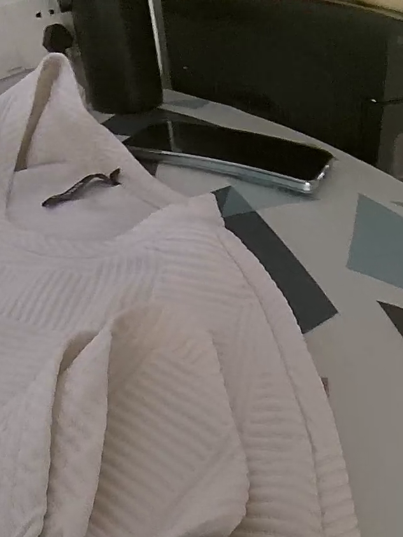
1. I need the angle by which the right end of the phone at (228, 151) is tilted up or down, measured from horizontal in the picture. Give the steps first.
Ends: right (329, 178); left (125, 135)
Result: 12 degrees down
